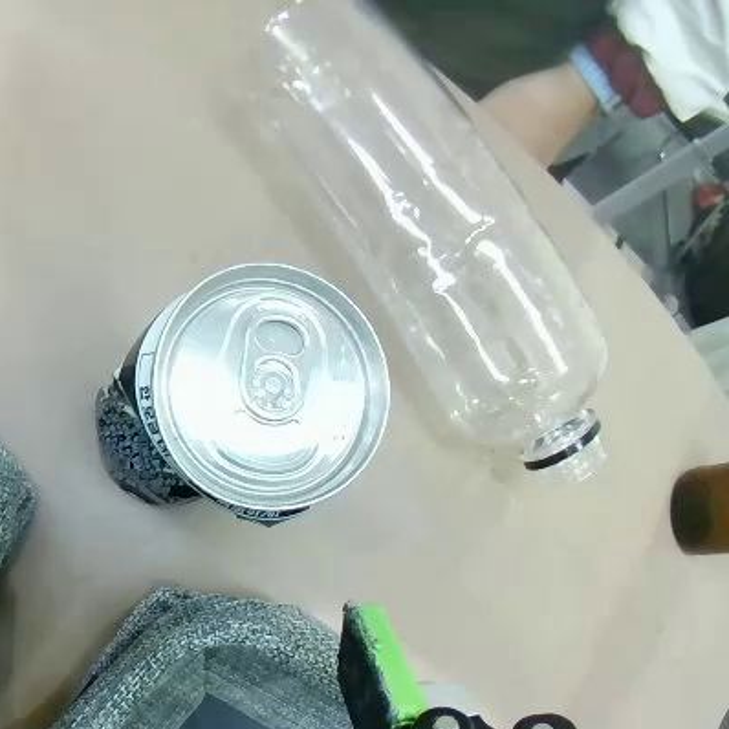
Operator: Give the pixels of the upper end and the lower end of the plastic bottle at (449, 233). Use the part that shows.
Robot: (291, 6) and (572, 482)
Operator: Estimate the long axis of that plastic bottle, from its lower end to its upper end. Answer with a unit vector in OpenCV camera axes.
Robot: (-0.48, -0.87, -0.07)
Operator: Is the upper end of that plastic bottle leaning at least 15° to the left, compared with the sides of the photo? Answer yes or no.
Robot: Yes.
